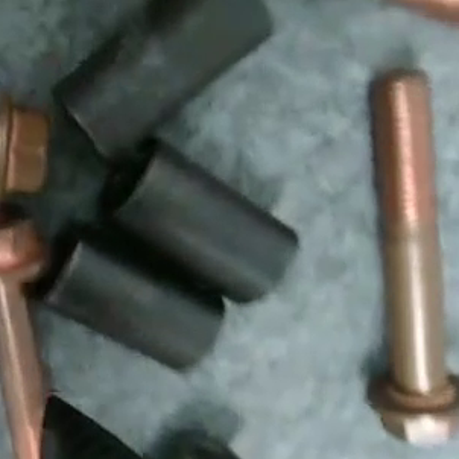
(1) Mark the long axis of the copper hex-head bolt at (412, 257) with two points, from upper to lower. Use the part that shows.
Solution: (400, 69) and (423, 443)
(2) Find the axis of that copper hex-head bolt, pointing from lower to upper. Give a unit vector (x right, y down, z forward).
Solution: x=-0.15, y=-0.95, z=-0.29
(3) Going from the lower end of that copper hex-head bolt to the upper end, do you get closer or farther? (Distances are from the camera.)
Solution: closer
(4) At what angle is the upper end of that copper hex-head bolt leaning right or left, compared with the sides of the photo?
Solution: left by 4 deg
